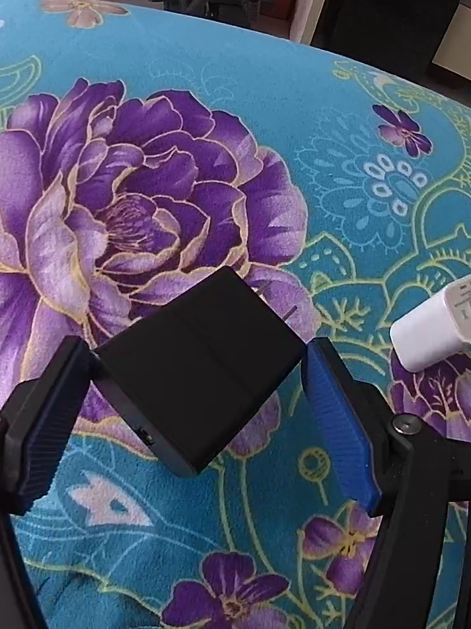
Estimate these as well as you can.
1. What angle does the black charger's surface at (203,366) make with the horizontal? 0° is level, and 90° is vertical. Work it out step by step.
Normal (right, down, forward): [0.33, -0.45, -0.83]
Up: [0.22, -0.38, -0.90]
Result: 8 deg
